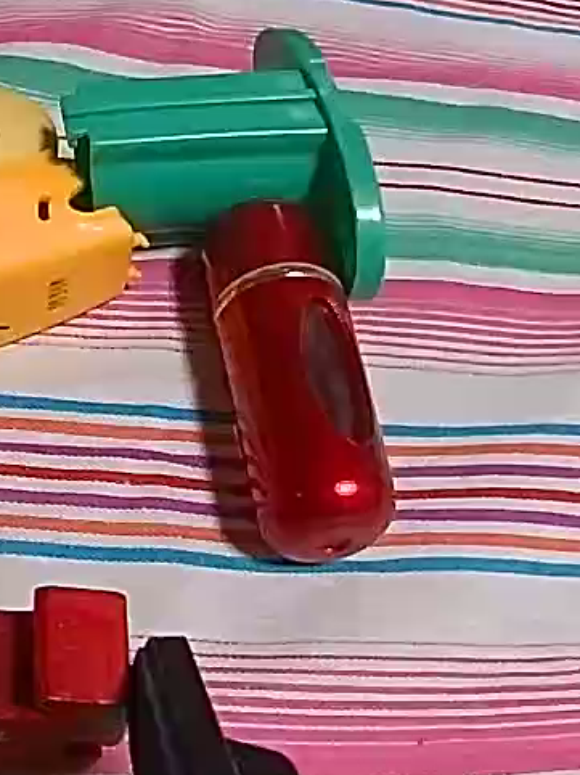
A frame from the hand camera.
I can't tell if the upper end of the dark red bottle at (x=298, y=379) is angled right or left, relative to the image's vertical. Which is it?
left
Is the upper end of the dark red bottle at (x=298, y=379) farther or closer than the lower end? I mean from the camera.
farther
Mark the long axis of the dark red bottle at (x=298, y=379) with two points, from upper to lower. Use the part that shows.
(x=259, y=200) and (x=331, y=560)
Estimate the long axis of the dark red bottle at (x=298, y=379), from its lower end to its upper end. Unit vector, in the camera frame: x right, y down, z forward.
(-0.17, -0.86, 0.48)
